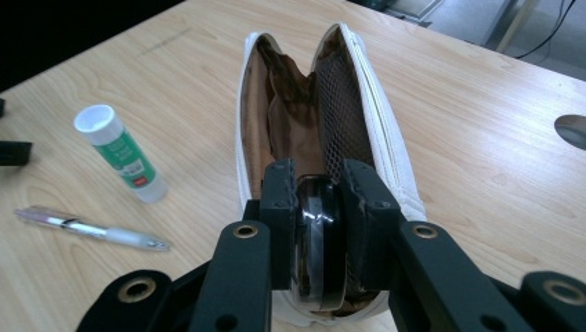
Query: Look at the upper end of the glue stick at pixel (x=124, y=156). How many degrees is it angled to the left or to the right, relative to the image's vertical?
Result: 38° left
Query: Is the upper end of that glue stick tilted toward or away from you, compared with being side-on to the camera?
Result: Toward
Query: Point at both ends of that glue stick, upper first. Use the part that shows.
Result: (x=86, y=108) and (x=159, y=200)
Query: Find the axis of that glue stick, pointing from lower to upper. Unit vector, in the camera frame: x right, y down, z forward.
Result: [-0.05, -0.60, -0.80]
